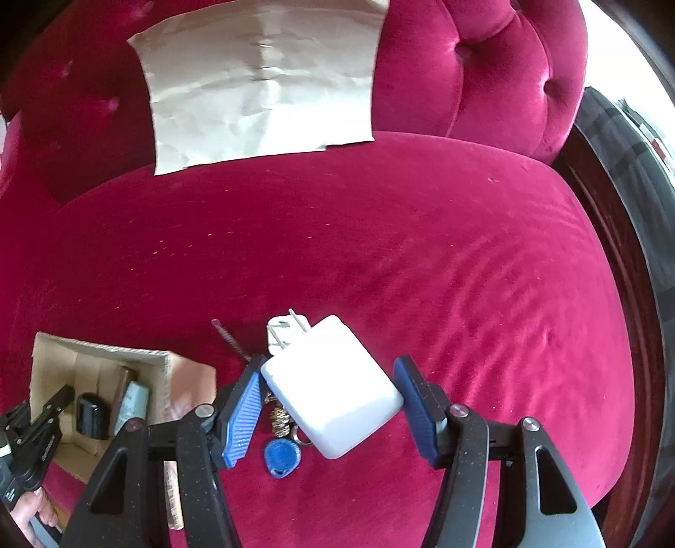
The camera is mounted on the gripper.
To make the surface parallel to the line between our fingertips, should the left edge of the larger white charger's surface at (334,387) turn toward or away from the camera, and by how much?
turn it 2° away from the camera

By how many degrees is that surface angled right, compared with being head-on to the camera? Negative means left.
2

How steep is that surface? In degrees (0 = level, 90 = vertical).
2°

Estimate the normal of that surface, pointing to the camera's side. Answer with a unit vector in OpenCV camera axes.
x=0.05, y=-0.44, z=-0.90

